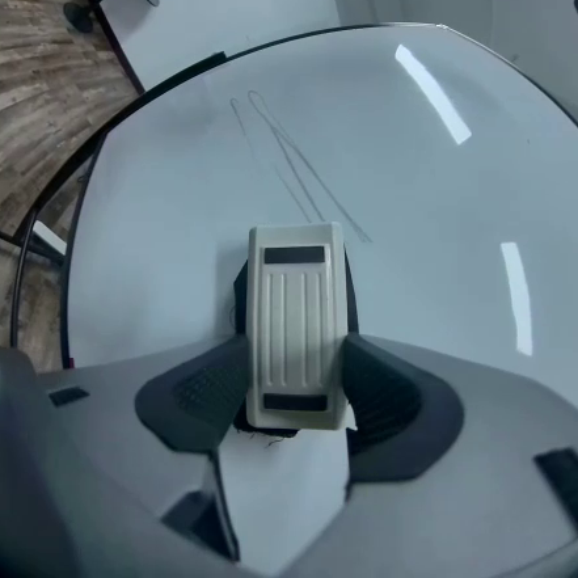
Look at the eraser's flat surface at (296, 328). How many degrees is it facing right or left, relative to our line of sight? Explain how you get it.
Normal (right, down, forward): [-0.11, -0.06, -0.99]
Result: Left by 4 deg
